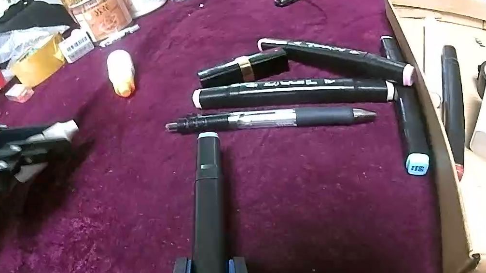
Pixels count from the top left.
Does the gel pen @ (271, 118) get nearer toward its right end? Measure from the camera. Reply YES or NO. YES
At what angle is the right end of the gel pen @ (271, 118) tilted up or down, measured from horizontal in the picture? 3° up
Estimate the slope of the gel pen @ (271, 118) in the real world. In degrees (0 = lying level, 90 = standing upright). 0°
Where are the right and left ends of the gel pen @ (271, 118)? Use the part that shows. (377, 116) and (165, 127)
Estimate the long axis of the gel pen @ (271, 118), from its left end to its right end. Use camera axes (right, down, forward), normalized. (0.97, -0.06, -0.23)
